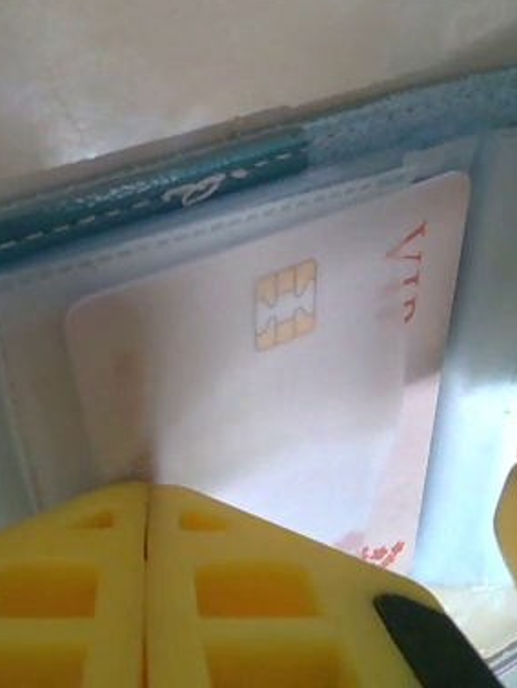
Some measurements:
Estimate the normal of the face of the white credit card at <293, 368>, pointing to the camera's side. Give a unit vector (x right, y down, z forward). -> [0.51, 0.53, -0.68]
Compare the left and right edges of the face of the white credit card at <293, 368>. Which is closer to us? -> left
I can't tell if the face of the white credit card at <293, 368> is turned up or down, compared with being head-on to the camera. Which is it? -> down
